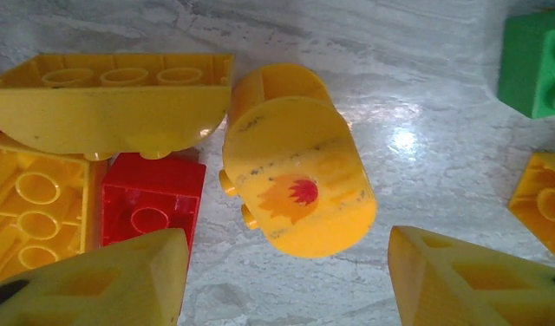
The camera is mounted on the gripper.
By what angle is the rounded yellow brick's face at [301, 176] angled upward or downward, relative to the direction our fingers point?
2° down
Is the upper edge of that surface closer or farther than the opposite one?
Closer
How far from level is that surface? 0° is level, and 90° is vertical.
2°
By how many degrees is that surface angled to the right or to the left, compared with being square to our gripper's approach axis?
4° right
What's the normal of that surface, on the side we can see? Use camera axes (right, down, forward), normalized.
[0.05, 0.57, -0.82]
